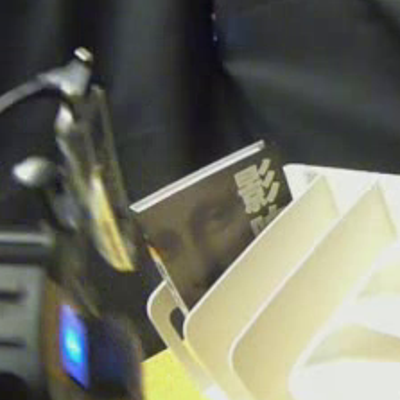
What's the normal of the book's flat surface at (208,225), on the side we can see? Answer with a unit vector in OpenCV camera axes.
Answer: x=0.28, y=0.16, z=-0.95
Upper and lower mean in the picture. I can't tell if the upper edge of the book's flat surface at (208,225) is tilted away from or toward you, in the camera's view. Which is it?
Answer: Toward
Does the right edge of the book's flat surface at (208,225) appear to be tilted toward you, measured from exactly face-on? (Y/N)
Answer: N
